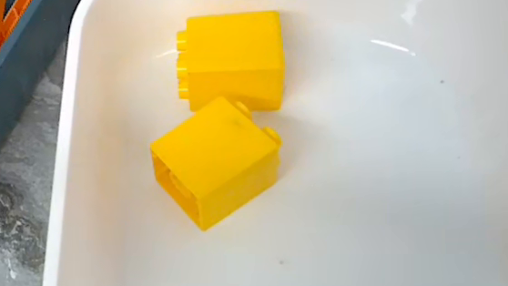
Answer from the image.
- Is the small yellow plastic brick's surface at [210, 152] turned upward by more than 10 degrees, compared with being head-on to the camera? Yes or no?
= yes
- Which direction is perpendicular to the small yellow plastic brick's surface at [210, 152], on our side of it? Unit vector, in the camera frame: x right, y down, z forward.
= (0.02, -0.49, -0.87)
